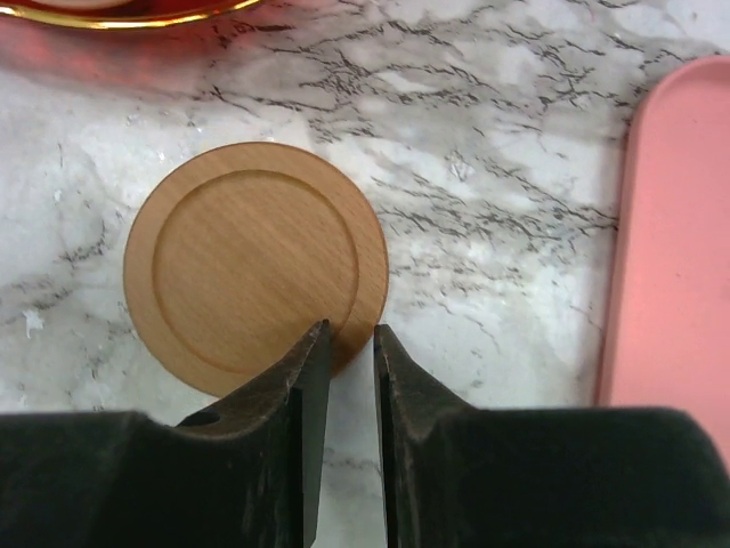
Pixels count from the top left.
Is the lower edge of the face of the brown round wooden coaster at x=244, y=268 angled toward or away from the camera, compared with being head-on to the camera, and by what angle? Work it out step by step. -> Normal (right, down, forward): (0.09, 0.00, -1.00)
Result: 1 degree toward.
